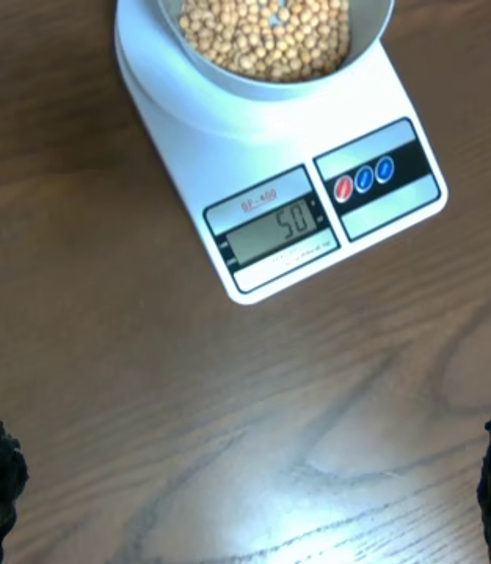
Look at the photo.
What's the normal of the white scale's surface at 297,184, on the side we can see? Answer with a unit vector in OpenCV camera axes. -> [0.14, 0.03, -0.99]
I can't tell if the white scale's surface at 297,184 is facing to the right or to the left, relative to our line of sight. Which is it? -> to the right
